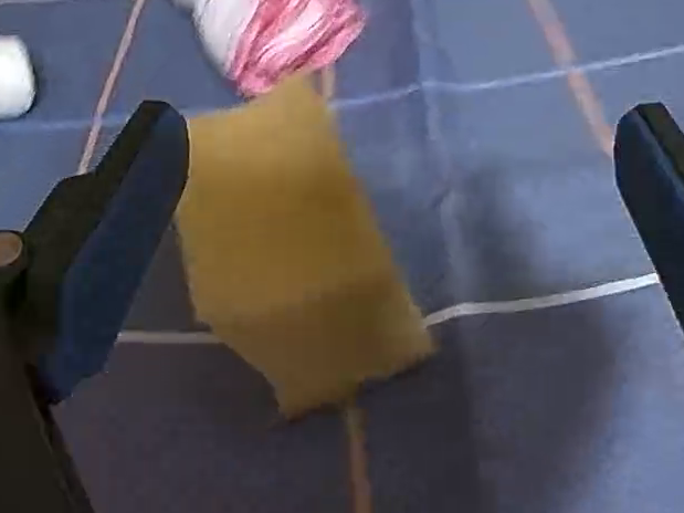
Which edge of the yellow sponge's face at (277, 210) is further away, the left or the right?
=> the left edge
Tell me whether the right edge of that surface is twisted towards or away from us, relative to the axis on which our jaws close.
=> towards us
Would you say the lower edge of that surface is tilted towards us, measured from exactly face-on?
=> yes
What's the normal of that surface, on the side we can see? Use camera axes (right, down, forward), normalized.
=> (-0.24, -0.46, -0.86)
